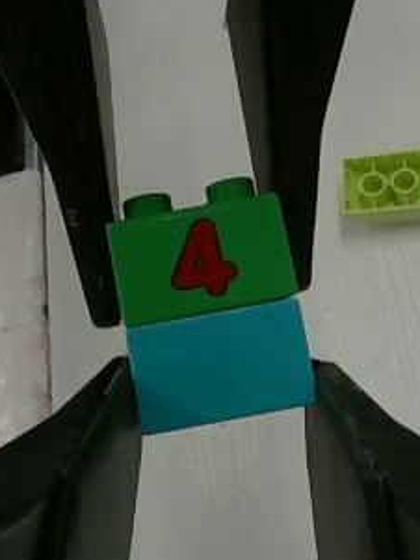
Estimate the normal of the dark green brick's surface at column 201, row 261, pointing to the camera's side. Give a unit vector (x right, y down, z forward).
(0.01, -0.10, -0.99)
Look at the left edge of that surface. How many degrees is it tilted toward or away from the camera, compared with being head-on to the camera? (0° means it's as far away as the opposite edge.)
0°
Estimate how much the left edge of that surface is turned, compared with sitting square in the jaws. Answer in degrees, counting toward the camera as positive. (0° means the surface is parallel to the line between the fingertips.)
3
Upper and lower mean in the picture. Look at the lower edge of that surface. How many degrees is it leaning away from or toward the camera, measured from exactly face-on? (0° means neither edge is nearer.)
toward the camera by 7°
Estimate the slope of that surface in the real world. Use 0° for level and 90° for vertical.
25°
